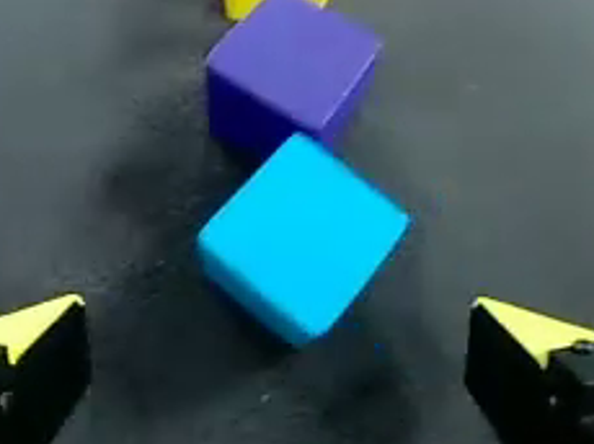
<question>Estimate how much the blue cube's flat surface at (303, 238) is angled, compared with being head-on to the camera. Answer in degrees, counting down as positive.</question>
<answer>-15</answer>
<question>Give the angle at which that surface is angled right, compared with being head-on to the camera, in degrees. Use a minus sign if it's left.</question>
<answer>7</answer>
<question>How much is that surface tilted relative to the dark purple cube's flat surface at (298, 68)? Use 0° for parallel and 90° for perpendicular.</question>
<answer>1 degree</answer>
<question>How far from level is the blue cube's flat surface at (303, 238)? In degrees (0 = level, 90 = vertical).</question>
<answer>1 degree</answer>
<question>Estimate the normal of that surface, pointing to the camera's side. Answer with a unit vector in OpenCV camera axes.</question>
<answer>(0.11, -0.28, -0.95)</answer>
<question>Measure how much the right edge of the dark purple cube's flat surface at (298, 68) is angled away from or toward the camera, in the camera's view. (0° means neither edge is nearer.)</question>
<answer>Away from the camera by 8 degrees</answer>
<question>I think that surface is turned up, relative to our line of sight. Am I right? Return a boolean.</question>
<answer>True</answer>
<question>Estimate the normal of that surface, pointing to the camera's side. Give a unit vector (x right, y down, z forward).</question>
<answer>(0.11, -0.30, -0.95)</answer>
